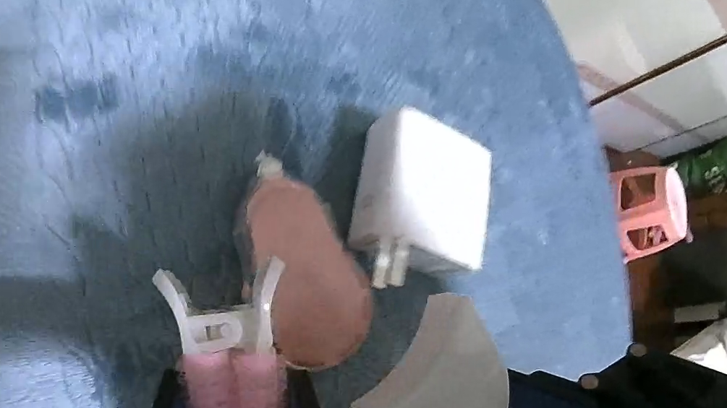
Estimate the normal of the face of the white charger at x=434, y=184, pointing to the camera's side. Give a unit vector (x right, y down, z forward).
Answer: [0.49, -0.21, -0.85]
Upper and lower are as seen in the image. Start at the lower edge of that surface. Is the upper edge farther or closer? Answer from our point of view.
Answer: farther
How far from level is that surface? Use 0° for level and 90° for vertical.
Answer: 2 degrees
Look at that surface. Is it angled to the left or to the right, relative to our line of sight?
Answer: right
